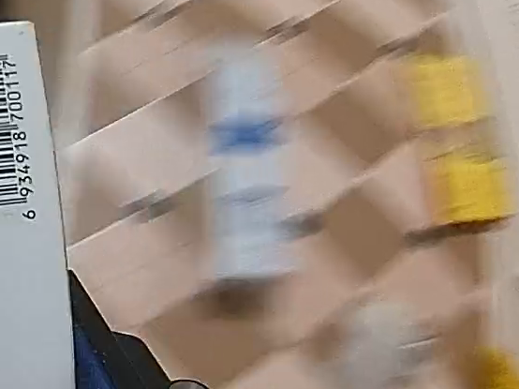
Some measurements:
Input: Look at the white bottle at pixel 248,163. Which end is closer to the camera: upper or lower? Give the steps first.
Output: Ends: lower 249,283; upper 237,43
Axis, upper to lower (right, down, forward): [0.05, 0.92, -0.39]
Result: lower
